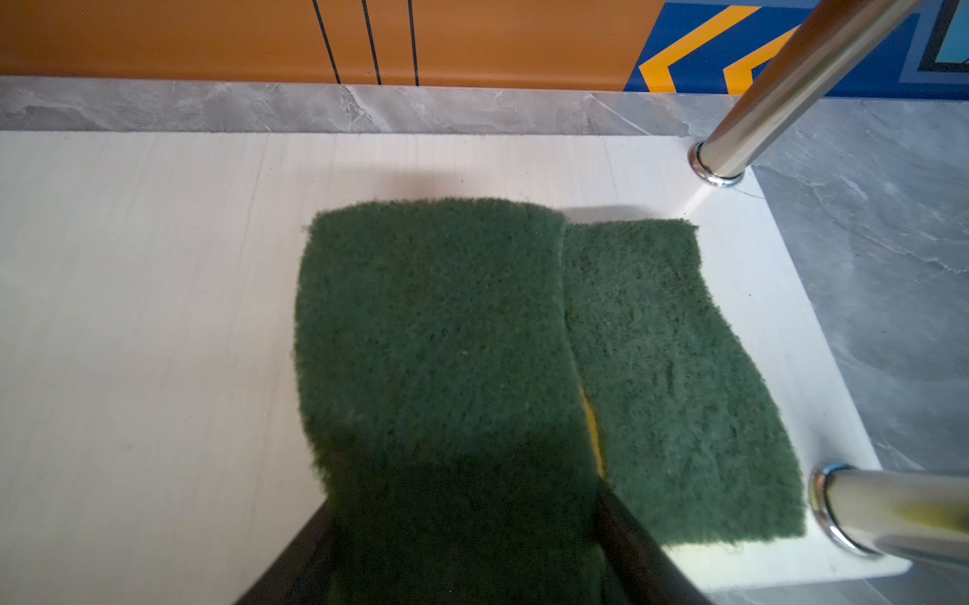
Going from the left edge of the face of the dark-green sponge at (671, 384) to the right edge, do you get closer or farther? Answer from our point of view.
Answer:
farther
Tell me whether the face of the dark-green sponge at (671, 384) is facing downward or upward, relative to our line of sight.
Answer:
up
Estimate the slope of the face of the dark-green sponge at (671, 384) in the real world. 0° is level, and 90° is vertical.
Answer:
1°
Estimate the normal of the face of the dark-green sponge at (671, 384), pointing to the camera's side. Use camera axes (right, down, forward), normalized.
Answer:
[0.09, -0.36, -0.93]
